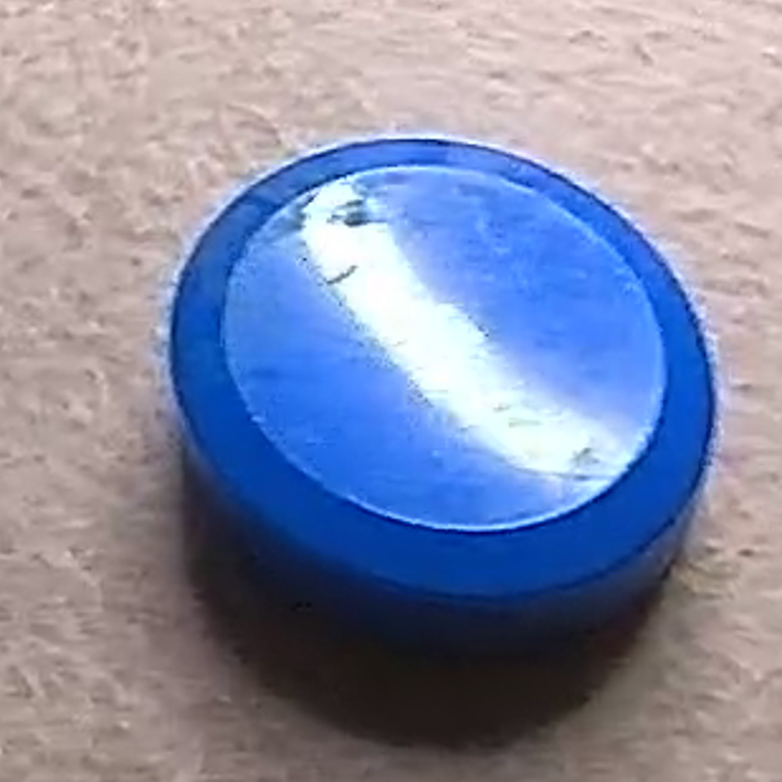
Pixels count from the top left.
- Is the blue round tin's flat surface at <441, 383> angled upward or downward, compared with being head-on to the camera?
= Up
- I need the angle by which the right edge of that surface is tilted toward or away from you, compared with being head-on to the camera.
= 2° away
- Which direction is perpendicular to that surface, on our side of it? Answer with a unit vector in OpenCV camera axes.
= (0.00, -0.55, -0.83)
